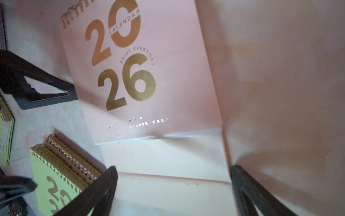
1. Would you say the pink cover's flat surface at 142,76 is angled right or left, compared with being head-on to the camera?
left
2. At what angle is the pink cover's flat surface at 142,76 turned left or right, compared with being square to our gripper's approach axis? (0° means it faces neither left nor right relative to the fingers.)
22° left
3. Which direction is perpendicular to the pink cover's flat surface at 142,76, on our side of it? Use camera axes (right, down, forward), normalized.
[-0.38, 0.25, -0.89]
